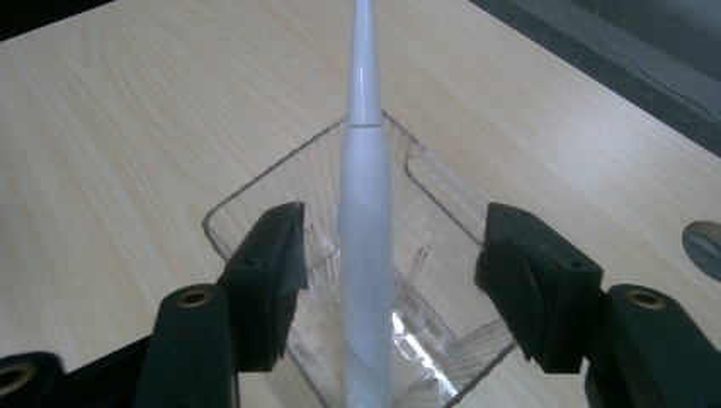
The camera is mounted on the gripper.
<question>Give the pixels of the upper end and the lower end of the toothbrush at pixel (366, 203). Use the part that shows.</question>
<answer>(364, 0) and (367, 407)</answer>
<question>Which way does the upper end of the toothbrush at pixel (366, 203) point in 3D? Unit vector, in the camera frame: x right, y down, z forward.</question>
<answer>x=-0.01, y=-0.98, z=-0.17</answer>
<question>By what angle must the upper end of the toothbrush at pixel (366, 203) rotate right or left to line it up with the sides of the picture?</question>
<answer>0 deg</answer>
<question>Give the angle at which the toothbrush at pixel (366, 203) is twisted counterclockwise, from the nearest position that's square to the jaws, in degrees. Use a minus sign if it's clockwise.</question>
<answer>1</answer>
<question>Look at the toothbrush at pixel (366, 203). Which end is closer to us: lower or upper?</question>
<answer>the upper end</answer>
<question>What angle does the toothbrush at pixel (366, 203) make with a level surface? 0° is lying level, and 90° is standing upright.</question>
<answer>39 deg</answer>
